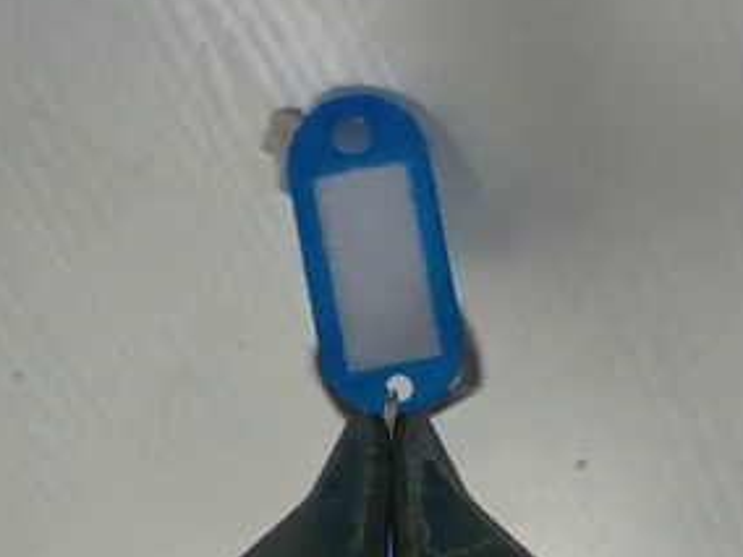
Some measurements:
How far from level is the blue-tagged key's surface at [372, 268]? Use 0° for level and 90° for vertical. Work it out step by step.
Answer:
Normal (right, down, forward): [-0.11, 0.10, -0.99]
Up: [-0.15, 0.50, -0.85]
Result: 25 deg
